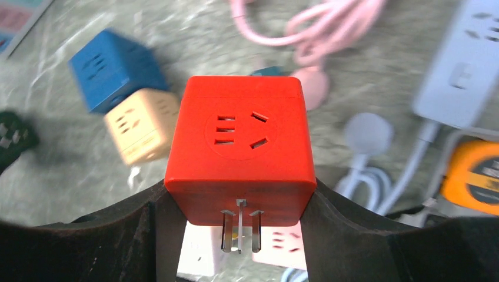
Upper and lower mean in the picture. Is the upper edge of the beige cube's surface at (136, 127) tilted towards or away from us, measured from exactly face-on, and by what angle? 2 deg towards us.
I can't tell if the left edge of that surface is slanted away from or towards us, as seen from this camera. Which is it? Away from us.
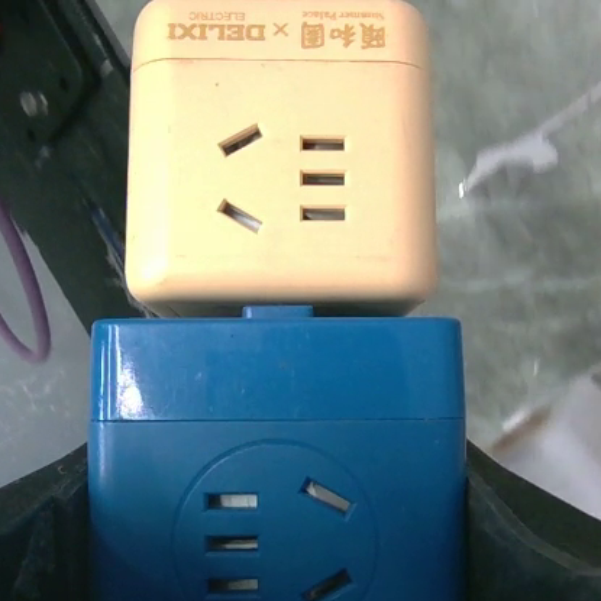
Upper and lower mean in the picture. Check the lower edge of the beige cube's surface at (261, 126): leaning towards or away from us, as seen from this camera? Towards us.
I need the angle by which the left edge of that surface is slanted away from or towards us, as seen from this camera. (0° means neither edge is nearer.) 4 deg away from us.
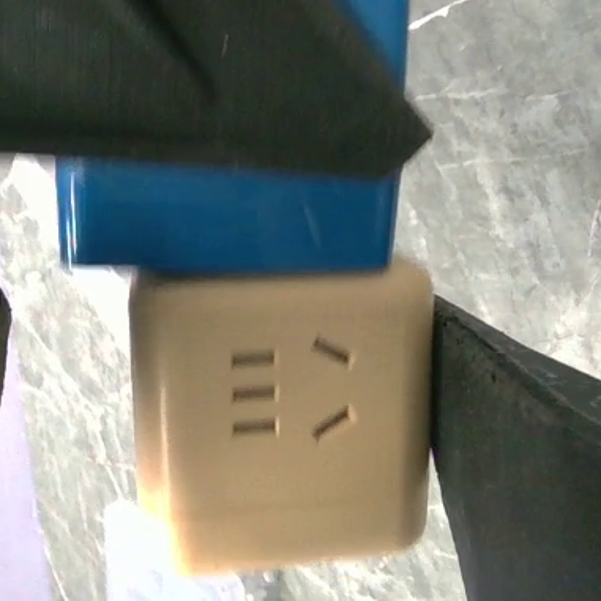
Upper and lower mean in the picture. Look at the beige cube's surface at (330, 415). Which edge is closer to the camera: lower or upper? The upper edge.
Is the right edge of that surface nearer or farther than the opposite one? Farther.
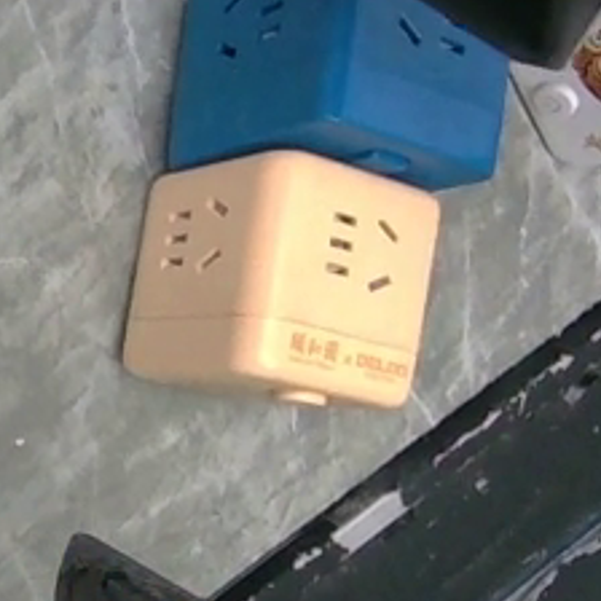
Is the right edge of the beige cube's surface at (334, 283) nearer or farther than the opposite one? Farther.
